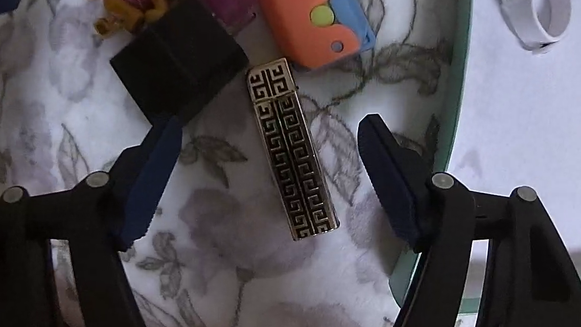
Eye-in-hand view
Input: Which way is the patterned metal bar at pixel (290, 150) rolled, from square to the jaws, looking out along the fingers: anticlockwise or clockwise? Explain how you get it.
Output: Ends: upper (264, 63); lower (316, 236)
Axis, lower to upper (right, down, forward): x=-0.28, y=-0.95, z=-0.12
Fingers: x=-0.07, y=-0.62, z=0.78
Result: anticlockwise
